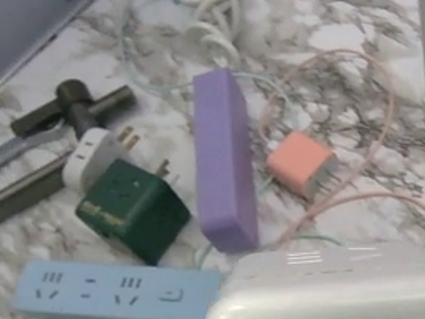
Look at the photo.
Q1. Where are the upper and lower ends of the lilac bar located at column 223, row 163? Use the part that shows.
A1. column 217, row 68 and column 229, row 252

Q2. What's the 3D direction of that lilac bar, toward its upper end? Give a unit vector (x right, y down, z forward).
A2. [-0.03, -0.81, 0.59]

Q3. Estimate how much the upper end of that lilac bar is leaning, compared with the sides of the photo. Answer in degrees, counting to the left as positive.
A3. 4

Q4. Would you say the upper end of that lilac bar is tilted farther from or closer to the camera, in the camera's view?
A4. Farther

